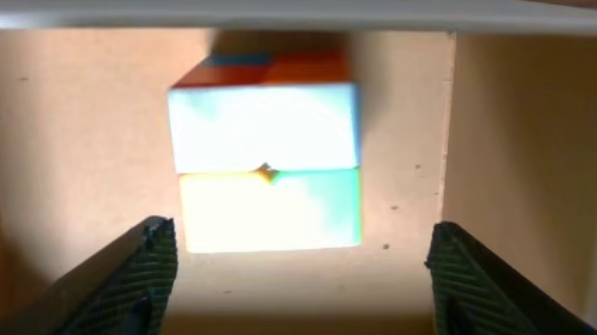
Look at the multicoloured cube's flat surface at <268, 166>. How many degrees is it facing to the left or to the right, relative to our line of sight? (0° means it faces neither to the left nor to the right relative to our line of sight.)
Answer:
4 degrees to the left.
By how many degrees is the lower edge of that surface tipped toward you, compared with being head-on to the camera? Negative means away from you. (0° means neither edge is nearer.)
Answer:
-20
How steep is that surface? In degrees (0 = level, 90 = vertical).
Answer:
3 degrees.
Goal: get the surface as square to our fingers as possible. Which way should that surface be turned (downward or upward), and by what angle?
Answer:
Turn it 14 degrees downward.
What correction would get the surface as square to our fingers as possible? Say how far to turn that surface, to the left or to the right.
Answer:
Turn it 1 degree to the left.
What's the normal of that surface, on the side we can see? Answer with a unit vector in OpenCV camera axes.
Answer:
x=0.00, y=0.34, z=-0.94
